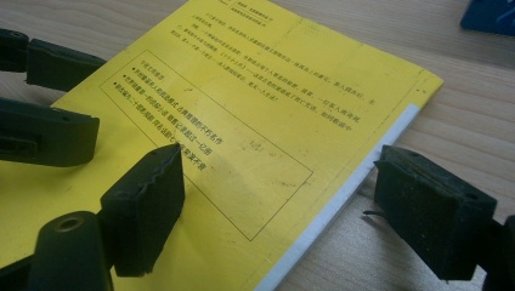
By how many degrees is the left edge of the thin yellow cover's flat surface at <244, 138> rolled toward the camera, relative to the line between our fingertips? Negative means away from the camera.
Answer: -9
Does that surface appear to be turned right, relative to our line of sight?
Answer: Nope
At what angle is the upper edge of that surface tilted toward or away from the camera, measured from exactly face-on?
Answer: Away by 30 deg
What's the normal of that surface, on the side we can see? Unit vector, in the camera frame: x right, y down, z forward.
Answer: x=-0.14, y=-0.48, z=-0.87
